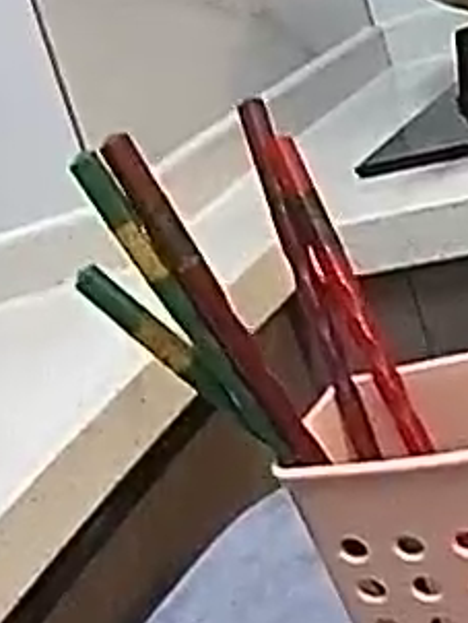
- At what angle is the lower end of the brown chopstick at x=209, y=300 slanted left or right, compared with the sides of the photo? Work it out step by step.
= Ends: lower x=314, y=464; upper x=109, y=135
Result: 32 deg right
